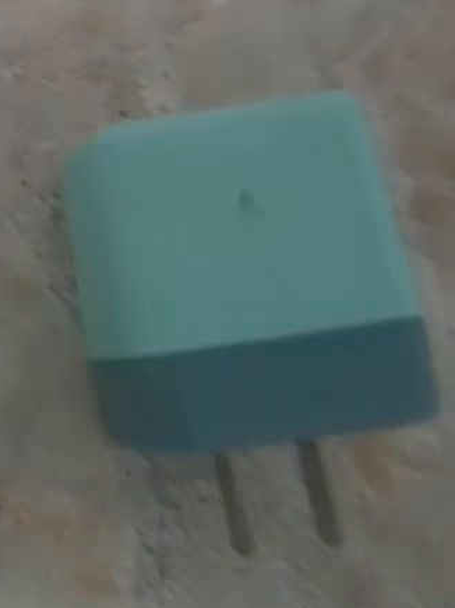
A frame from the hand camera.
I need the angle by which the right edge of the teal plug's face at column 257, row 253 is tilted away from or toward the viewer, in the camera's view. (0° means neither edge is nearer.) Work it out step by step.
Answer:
Normal (right, down, forward): (0.36, -0.09, -0.93)
Result: 23° away
